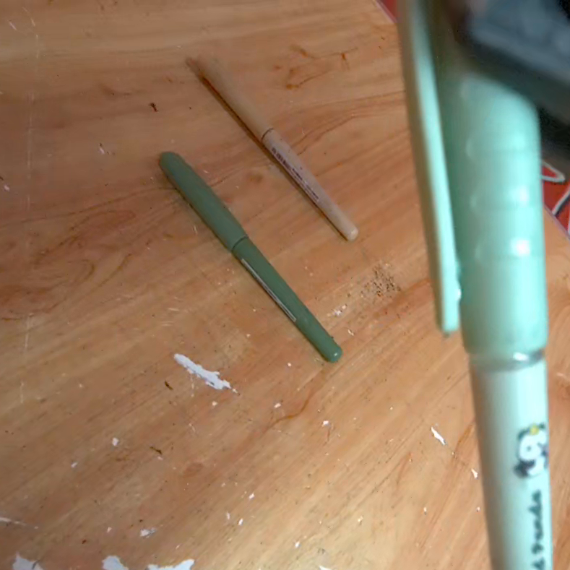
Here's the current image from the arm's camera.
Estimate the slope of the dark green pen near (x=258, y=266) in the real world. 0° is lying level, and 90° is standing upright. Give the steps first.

Ends: lower (x=336, y=360); upper (x=163, y=152)
Axis, upper to lower (right, down, forward): (0.64, 0.73, -0.26)
Up: (0.31, -0.57, -0.76)
Result: 1°.

